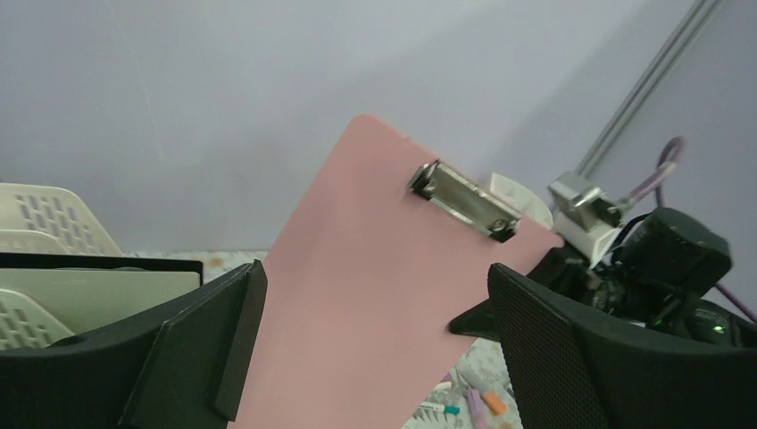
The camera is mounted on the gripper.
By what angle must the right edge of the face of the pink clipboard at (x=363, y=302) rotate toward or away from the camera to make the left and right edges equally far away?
Turn it toward the camera by 10°

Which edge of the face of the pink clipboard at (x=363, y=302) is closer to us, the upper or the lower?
Upper

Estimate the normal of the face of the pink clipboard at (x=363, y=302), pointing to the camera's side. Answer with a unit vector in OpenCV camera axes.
(0.17, 0.41, -0.90)

